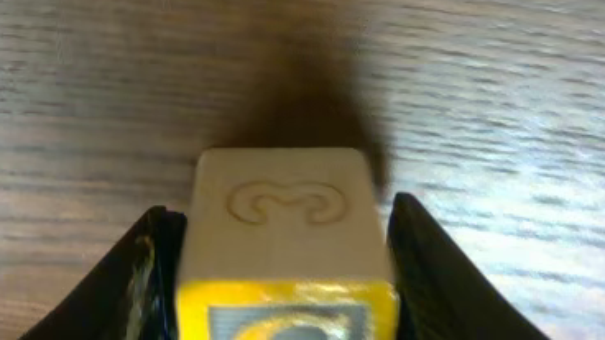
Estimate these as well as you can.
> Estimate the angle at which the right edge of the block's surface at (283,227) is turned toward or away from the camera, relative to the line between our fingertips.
toward by 1°
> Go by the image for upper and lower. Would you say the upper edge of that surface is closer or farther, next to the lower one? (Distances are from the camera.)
farther
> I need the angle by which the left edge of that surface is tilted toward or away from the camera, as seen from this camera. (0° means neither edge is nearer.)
toward by 1°
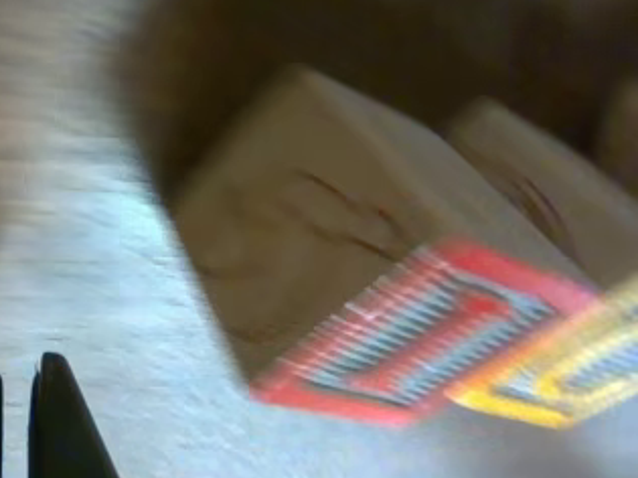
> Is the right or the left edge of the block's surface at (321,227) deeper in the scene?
left
